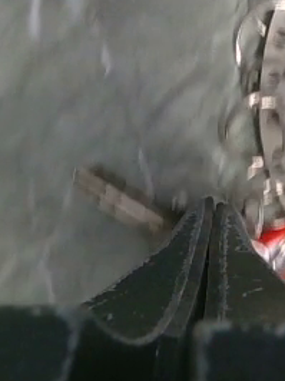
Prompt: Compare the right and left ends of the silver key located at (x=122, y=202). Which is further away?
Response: The right end

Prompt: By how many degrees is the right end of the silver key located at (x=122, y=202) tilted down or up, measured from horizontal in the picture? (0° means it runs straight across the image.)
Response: Down by 33°

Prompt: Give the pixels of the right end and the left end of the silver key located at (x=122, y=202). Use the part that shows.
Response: (x=169, y=231) and (x=75, y=171)

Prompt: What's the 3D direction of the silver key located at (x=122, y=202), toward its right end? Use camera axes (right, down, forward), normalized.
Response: x=0.71, y=0.48, z=0.51

